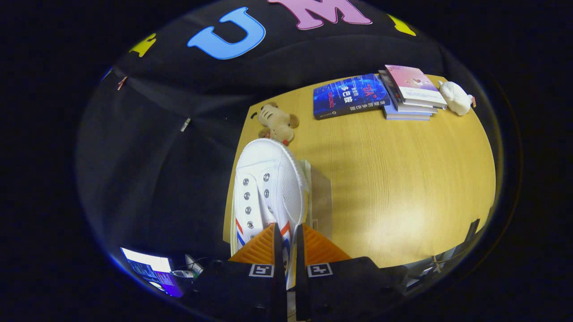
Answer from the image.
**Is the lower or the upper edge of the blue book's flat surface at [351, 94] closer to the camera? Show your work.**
Normal (right, down, forward): x=-0.62, y=-0.35, z=-0.70
Result: The lower edge.

